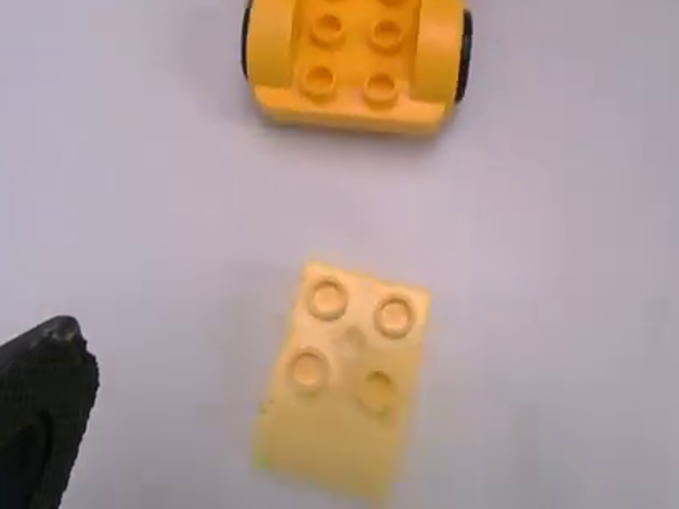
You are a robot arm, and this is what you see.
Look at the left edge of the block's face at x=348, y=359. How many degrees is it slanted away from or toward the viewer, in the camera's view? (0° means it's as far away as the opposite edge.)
away from the viewer by 1°
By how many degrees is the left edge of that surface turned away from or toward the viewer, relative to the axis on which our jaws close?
toward the viewer by 3°
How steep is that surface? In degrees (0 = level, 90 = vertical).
3°
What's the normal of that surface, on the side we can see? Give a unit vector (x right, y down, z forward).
[-0.04, -0.14, -0.99]
